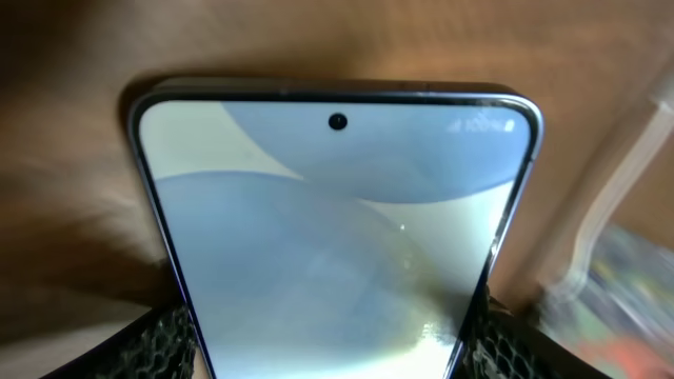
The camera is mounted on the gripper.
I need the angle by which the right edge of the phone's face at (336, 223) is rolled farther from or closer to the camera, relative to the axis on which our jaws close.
2° farther
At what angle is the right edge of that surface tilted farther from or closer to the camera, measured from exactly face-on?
2° farther
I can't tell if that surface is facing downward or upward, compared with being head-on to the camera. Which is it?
down
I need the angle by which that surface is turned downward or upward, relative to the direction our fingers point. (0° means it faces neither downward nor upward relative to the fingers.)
5° down
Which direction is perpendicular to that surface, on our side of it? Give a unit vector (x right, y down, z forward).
x=0.03, y=0.51, z=-0.86
